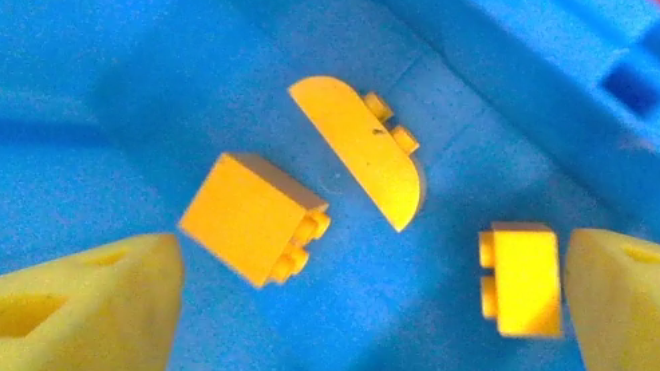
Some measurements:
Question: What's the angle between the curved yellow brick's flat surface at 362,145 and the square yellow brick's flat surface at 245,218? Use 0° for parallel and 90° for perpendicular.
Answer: 1°

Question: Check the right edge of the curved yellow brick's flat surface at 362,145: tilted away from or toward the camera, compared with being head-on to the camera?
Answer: Toward

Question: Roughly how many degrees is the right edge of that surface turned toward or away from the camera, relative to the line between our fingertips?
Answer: Toward by 10°

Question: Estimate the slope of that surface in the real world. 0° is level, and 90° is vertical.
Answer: 2°

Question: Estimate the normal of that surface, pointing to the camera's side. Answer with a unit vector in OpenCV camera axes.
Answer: [-0.24, 0.03, -0.97]

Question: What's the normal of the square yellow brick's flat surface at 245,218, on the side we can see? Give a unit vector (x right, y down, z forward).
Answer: [-0.24, 0.04, -0.97]

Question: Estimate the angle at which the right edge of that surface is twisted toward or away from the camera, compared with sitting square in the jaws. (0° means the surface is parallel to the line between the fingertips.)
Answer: Toward by 10°

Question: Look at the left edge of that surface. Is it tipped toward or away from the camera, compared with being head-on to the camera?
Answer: Away

